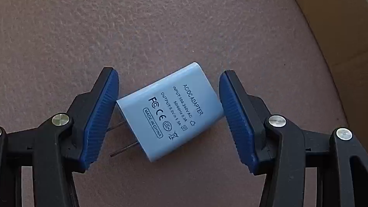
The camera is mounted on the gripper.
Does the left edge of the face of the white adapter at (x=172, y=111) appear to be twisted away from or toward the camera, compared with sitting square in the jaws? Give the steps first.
Normal (right, down, forward): (0.27, -0.09, -0.96)
Line between the fingertips: (1.00, -0.01, 0.08)
Result: toward
